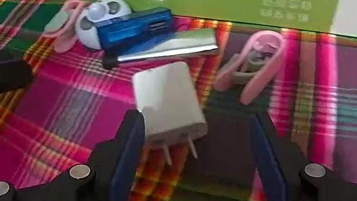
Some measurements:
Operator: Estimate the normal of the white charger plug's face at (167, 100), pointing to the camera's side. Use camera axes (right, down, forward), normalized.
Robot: (-0.15, -0.49, -0.86)
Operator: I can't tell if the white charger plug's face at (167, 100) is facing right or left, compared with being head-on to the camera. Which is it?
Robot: left
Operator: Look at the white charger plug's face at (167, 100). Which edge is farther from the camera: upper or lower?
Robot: upper
